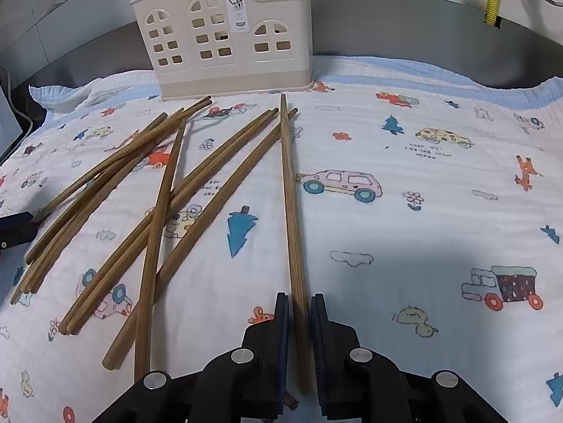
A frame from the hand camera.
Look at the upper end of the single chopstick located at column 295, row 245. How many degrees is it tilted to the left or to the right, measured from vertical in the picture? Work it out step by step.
Ends: upper column 283, row 94; lower column 307, row 395
Result: left by 5°
